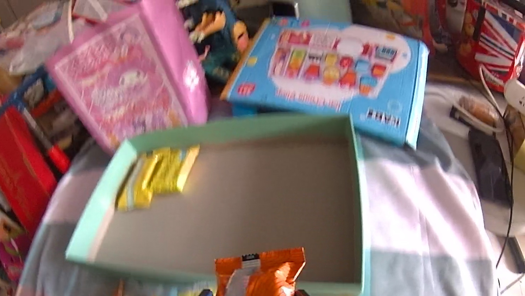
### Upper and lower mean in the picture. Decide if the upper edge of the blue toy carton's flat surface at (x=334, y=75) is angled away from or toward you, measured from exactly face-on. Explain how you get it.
Normal (right, down, forward): [-0.31, -0.39, -0.87]
Result: away

